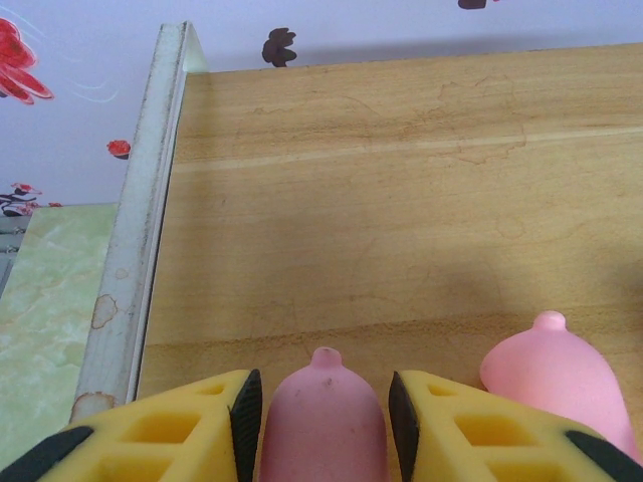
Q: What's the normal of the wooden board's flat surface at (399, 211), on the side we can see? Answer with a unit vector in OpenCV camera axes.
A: [-0.03, -0.48, -0.88]
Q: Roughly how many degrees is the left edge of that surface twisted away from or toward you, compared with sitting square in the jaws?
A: 1 degree away from me
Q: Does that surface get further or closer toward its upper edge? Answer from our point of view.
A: Further
